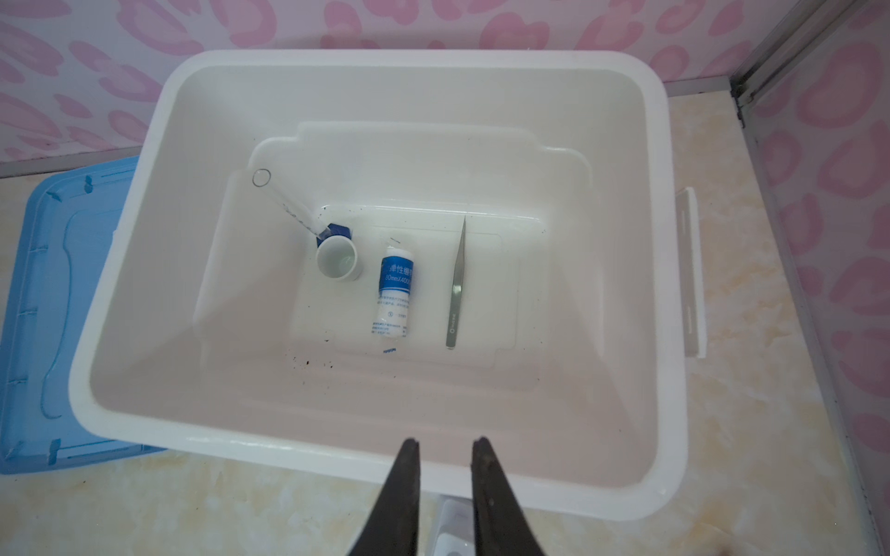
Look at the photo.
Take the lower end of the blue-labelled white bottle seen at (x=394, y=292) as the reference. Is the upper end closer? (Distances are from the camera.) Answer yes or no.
no
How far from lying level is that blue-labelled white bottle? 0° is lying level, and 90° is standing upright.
1°
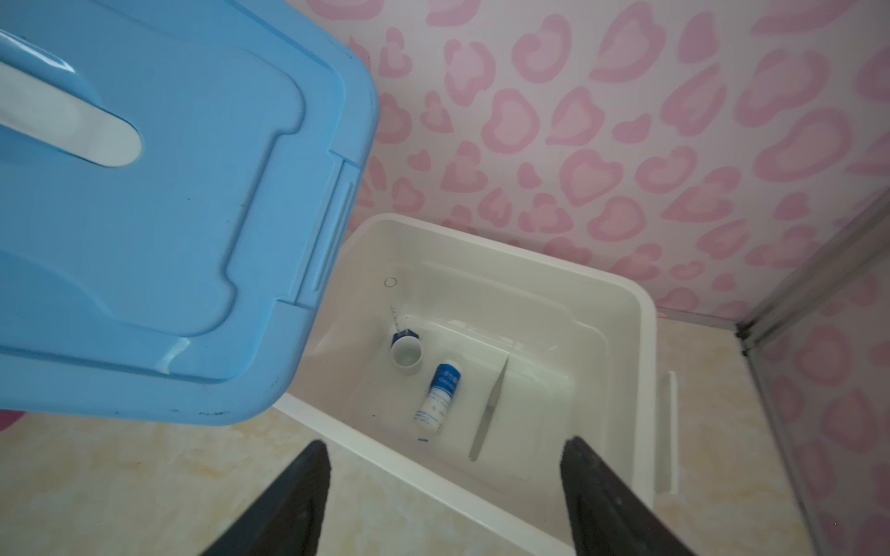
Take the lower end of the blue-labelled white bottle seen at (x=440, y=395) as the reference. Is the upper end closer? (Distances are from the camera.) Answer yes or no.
no
